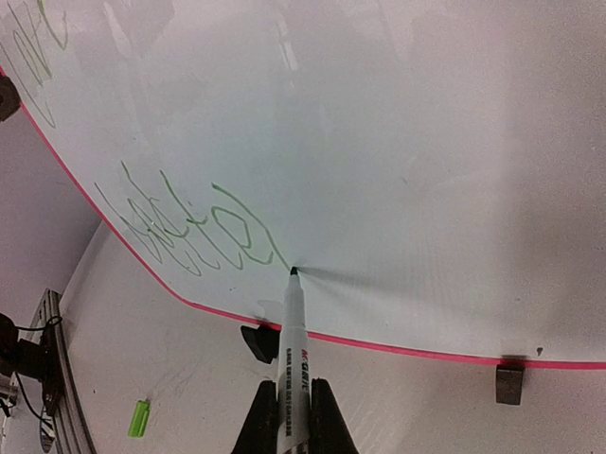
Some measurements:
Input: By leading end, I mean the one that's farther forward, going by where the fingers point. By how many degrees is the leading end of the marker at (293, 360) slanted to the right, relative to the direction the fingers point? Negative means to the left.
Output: 0
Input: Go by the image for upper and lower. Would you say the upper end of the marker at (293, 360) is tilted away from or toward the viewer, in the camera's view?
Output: Away.
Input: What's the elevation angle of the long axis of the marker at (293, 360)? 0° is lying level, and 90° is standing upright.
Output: 27 degrees.
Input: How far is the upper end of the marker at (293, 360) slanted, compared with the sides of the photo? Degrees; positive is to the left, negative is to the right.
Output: -1
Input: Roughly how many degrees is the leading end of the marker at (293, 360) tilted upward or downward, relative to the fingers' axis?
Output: Down by 2 degrees.
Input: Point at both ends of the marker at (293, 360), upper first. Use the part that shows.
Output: (295, 268) and (292, 453)
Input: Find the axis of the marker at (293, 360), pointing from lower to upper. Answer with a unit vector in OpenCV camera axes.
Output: (-0.01, -0.41, 0.91)
